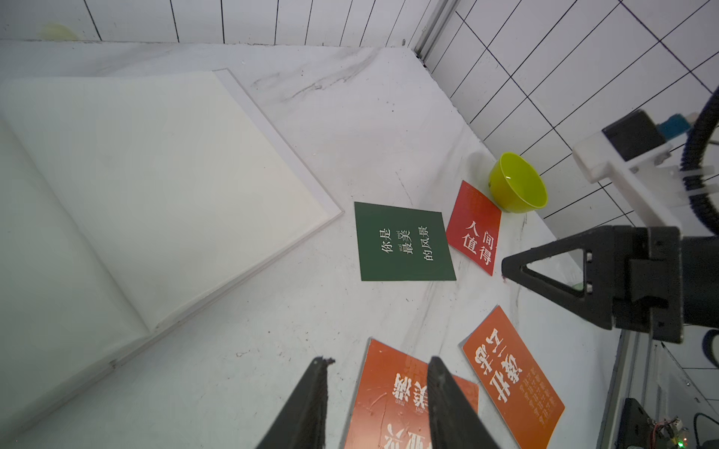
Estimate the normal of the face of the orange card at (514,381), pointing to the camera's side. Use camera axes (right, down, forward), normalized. [0.38, -0.45, -0.81]
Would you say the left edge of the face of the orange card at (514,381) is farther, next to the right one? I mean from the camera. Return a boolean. false
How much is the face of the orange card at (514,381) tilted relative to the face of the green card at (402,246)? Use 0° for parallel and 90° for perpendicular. 0°
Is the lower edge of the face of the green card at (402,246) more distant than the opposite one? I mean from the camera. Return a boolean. false
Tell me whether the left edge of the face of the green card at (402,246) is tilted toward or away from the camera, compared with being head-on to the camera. toward the camera
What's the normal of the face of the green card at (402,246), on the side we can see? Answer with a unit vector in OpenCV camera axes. [0.38, -0.45, -0.81]
